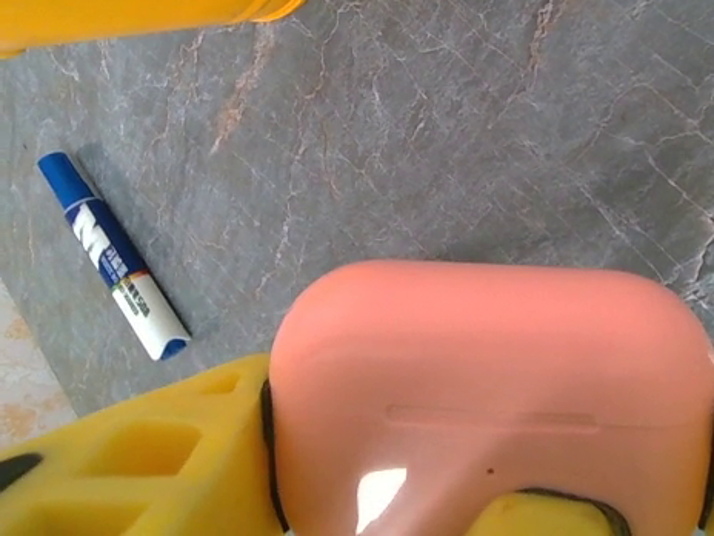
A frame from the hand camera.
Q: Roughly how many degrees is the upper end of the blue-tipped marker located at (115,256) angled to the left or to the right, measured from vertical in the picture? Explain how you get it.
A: Ends: upper (50,154); lower (176,353)
Result: 32 degrees left.
